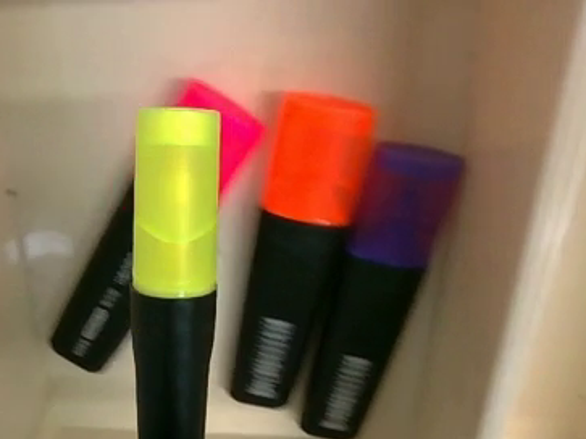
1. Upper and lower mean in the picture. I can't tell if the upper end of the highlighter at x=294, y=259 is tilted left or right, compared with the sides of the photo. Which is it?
Right
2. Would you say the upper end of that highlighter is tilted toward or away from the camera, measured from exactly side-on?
Toward the camera
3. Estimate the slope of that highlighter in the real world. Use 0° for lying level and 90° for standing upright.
1°
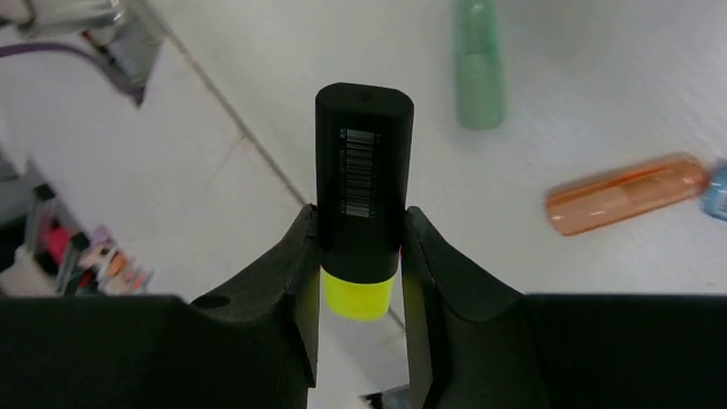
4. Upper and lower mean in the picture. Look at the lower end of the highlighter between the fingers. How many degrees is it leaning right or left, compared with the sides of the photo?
Left by 1°
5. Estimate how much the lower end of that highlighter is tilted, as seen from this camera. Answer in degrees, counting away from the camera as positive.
47
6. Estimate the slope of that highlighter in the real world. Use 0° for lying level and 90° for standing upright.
10°
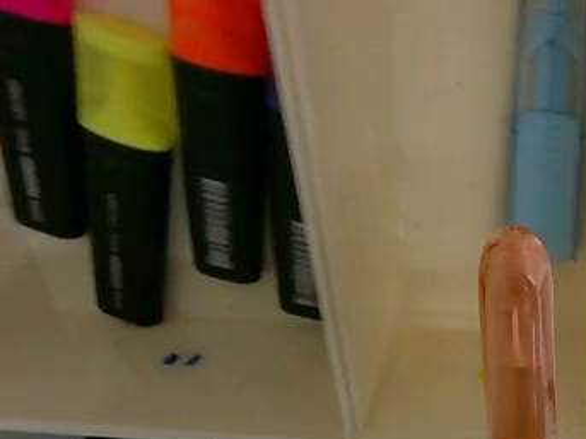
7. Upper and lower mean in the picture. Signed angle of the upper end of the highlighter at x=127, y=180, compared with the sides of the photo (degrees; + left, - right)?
2
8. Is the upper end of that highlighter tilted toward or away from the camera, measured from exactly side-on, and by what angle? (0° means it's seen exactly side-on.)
Toward the camera by 27°
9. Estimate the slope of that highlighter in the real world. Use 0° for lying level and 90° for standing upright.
3°
